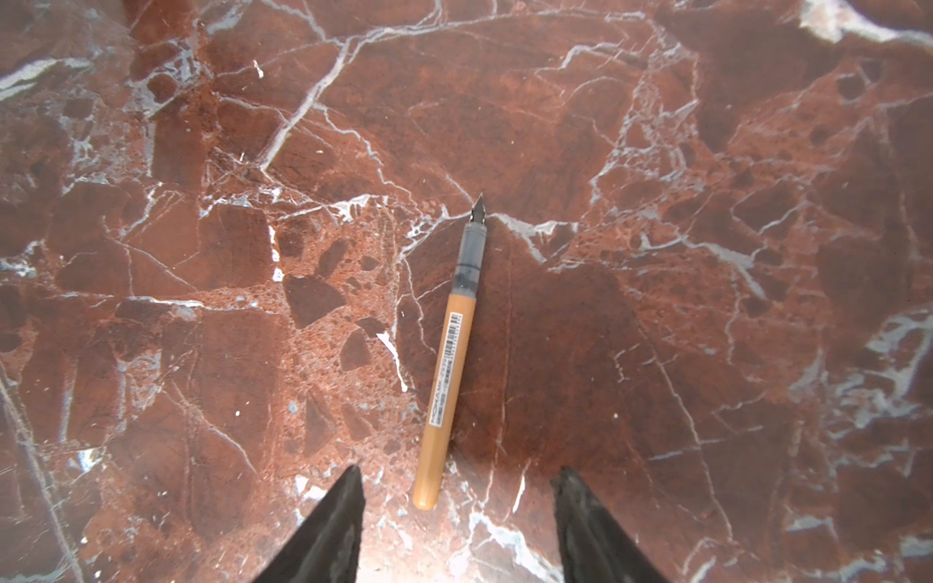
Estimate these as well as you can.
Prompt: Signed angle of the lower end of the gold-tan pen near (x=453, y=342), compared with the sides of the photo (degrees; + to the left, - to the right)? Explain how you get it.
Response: Ends: lower (x=423, y=509); upper (x=480, y=194)
Result: 10

